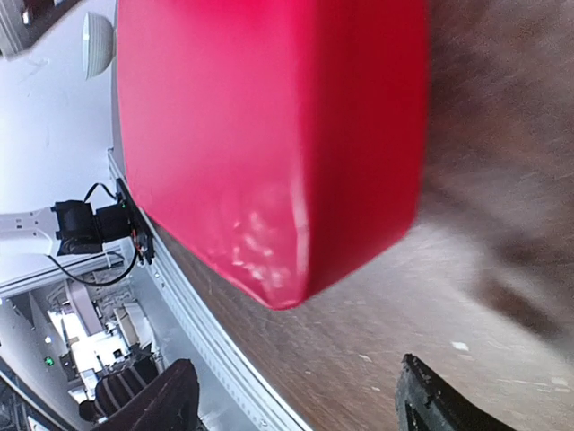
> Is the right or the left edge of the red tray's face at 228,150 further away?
The left edge
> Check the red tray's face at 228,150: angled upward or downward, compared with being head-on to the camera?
Downward
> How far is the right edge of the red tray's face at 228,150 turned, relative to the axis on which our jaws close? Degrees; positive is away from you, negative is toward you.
-46
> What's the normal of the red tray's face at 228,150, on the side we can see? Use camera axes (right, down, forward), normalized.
[-0.73, 0.26, -0.63]
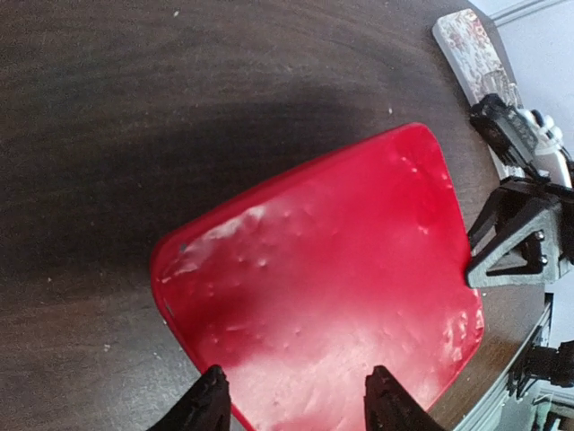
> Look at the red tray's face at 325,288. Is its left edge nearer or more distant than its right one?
Nearer
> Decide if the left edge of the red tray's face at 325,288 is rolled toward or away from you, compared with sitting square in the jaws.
Toward me
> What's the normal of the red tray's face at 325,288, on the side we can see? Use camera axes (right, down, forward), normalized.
[0.44, -0.06, -0.90]
